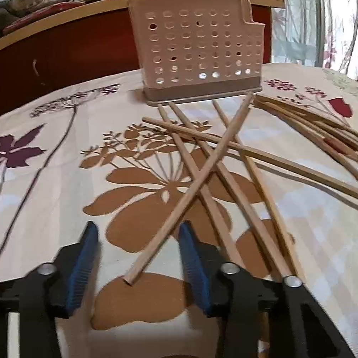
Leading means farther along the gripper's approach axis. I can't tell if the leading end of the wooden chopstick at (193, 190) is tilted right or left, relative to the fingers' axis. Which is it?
Right.
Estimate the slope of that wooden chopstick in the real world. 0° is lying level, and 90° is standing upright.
1°.
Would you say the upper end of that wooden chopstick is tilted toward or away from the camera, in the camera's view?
Away from the camera.
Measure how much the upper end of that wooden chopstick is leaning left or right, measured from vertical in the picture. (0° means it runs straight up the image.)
34° right.
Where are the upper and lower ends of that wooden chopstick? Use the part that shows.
(252, 94) and (125, 281)
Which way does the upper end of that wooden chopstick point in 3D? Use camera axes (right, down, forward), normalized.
x=0.49, y=-0.63, z=0.60
